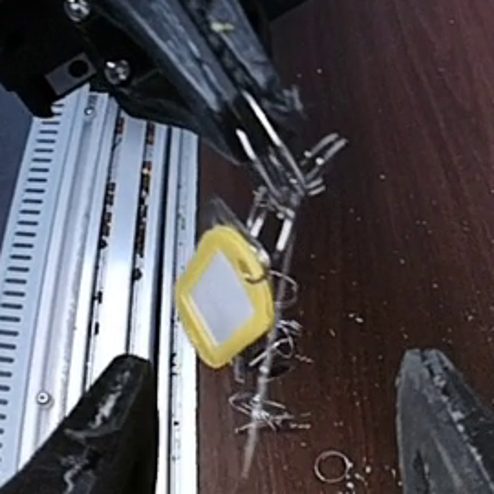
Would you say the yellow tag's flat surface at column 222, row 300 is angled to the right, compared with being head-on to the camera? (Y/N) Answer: N
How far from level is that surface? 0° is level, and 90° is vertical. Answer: 72°
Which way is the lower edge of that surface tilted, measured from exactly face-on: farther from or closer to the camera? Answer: Farther from the camera
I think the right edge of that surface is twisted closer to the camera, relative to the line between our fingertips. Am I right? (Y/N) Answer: Y
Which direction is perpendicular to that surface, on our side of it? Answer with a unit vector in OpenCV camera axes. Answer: x=-0.77, y=0.29, z=-0.56
